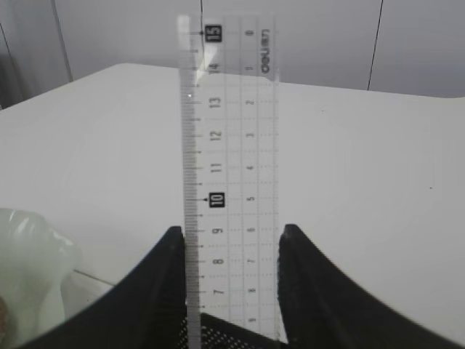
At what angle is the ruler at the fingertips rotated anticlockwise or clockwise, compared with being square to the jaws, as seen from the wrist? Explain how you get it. Ends: upper (x=232, y=15); lower (x=231, y=347)
Axis, lower to upper (right, down, forward): x=0.00, y=-0.98, z=-0.18
Fingers: x=-0.02, y=-0.45, z=0.89
Result: 0°.
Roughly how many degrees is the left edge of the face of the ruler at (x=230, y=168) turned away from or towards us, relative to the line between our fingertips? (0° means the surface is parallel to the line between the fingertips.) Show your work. Normal (right, down, forward): x=0.05, y=0.18, z=-0.98
Line between the fingertips: x=1.00, y=-0.01, z=0.02
Result: 2° towards.
